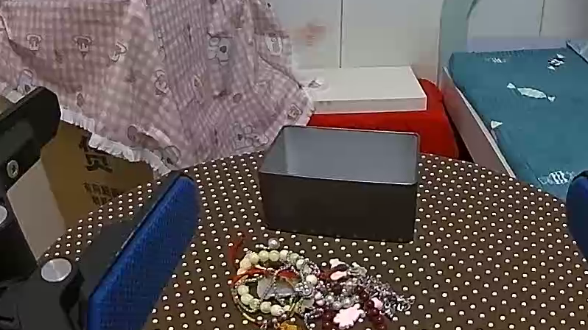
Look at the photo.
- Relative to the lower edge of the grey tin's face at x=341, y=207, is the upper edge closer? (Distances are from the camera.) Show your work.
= Normal (right, down, forward): (-0.26, 0.53, -0.81)
Result: yes
